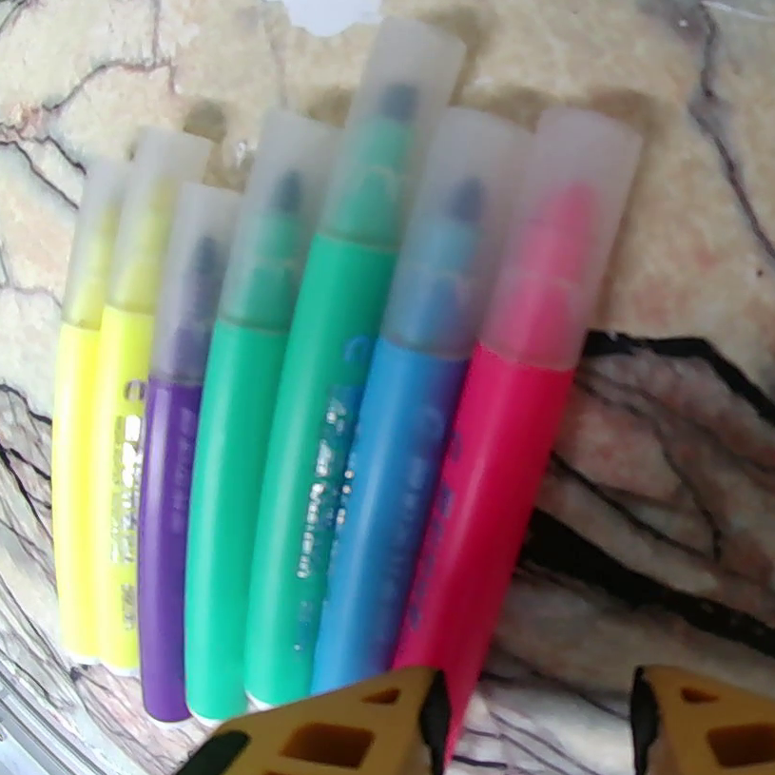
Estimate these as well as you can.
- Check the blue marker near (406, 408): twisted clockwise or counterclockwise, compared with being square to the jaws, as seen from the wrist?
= Clockwise.
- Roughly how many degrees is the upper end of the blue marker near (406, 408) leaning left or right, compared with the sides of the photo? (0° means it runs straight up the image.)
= 14° right.
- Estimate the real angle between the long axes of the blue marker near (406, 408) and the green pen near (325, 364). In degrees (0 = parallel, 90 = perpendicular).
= 1°.
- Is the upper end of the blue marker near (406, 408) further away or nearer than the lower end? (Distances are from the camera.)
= Nearer.
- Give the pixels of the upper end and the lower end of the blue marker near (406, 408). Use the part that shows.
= (488, 114) and (344, 700)
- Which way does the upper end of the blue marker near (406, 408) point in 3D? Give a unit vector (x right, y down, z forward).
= [0.24, -0.95, -0.18]
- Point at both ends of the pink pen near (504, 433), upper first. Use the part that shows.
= (593, 112) and (419, 745)
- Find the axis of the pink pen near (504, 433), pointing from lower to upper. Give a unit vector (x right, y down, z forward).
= [0.24, -0.95, -0.20]
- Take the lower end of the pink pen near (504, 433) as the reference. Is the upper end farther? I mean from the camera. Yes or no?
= No.
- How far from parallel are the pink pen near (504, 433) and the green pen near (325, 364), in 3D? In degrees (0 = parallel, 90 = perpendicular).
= 1°.
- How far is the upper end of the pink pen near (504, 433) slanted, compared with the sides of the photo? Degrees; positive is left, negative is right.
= -15
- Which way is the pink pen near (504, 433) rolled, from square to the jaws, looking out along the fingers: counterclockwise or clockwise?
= Clockwise.
